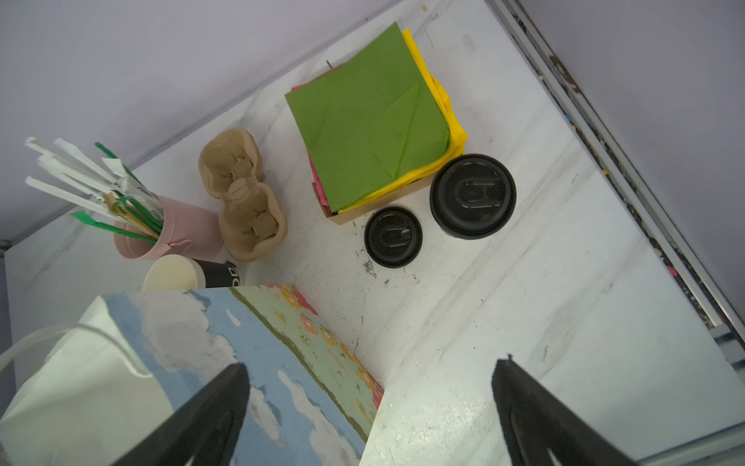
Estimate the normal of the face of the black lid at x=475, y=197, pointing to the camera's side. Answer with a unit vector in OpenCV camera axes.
[-0.26, -0.14, -0.95]
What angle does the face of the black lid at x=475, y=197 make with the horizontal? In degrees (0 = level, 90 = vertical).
4 degrees
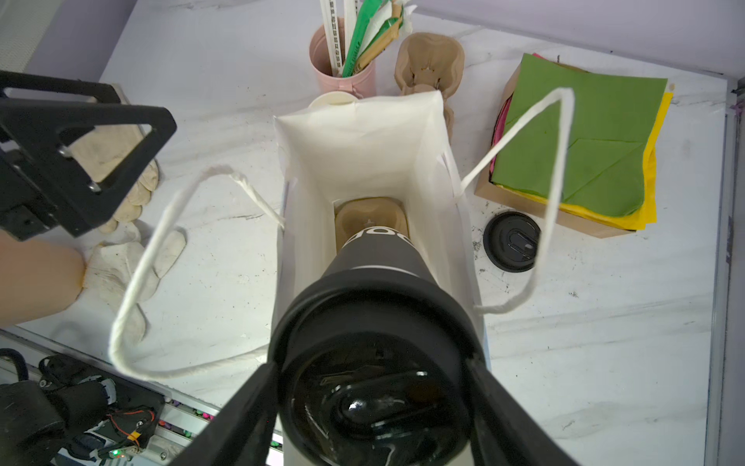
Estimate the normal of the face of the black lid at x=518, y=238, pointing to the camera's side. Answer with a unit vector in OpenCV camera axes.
[0.02, -0.19, -0.98]
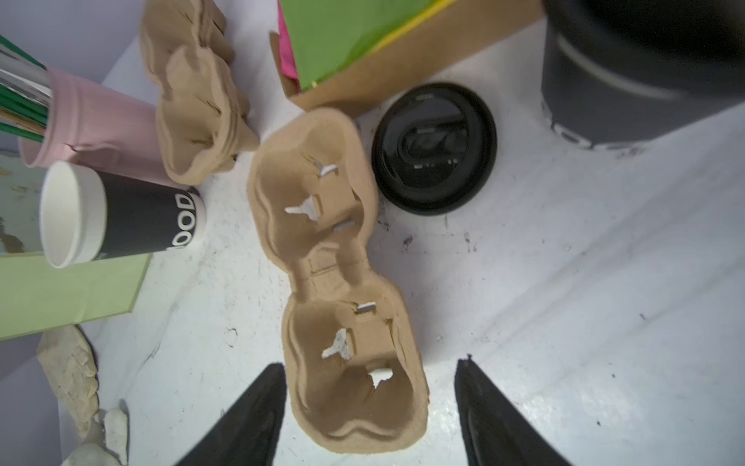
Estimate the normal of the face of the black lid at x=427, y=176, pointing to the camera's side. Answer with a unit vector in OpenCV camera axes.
[-0.45, 0.01, -0.90]
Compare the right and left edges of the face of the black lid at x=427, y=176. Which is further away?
Left
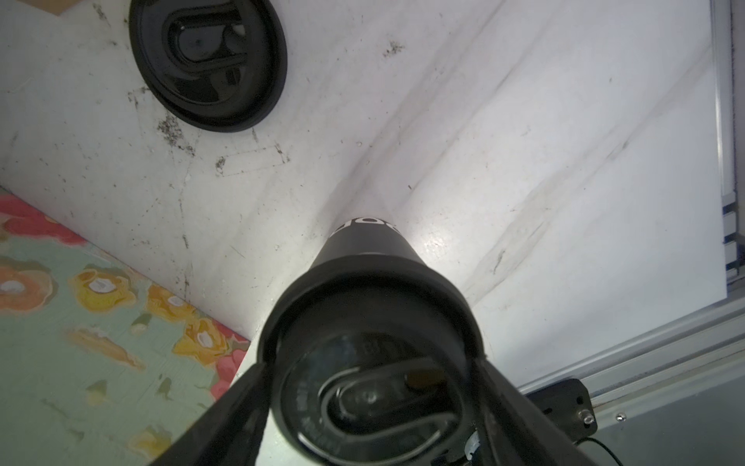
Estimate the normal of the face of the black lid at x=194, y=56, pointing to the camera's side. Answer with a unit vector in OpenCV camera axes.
[0.09, 0.29, -0.95]
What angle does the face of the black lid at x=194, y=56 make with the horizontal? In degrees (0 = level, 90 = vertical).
4 degrees
